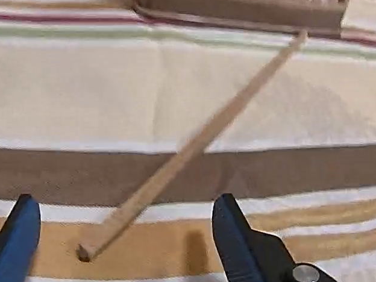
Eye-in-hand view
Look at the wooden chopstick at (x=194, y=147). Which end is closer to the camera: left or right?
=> left
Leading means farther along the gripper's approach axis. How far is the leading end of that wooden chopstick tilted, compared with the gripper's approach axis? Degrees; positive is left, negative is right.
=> -44
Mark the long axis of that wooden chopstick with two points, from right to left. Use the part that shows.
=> (x=305, y=31) and (x=77, y=256)
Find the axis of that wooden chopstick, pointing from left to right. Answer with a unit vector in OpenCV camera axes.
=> [0.55, -0.52, 0.65]
